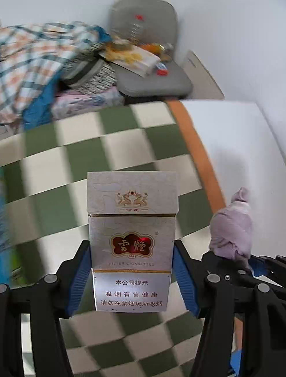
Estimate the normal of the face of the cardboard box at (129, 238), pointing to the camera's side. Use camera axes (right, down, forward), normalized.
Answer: x=0.04, y=0.04, z=-1.00
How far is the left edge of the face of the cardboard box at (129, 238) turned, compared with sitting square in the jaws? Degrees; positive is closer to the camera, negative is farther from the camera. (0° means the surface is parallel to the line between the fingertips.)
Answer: -2
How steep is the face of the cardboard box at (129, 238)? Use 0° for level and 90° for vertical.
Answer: 19°
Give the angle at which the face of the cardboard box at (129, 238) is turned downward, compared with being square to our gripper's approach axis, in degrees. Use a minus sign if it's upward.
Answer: -10
